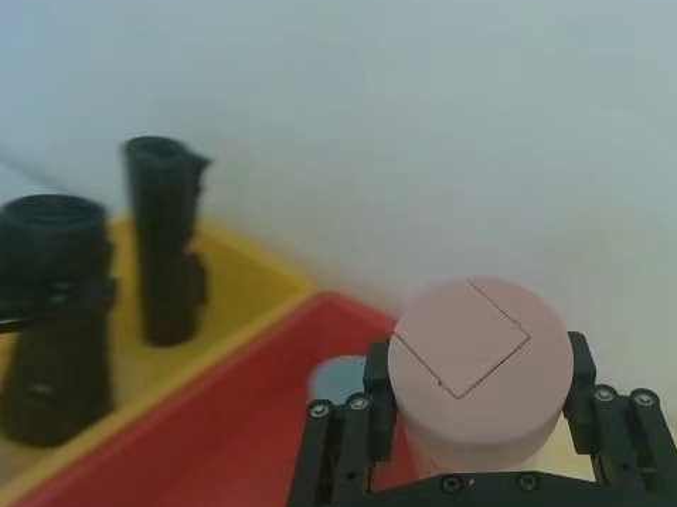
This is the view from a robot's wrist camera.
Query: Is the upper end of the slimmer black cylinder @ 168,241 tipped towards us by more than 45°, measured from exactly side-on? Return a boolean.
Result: False
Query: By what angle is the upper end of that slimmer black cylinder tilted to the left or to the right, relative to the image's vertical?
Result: To the left by 3°
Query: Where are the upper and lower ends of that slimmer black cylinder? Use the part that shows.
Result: 163,137 and 173,345
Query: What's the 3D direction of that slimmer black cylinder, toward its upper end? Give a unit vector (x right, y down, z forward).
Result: (0.12, -0.81, -0.57)
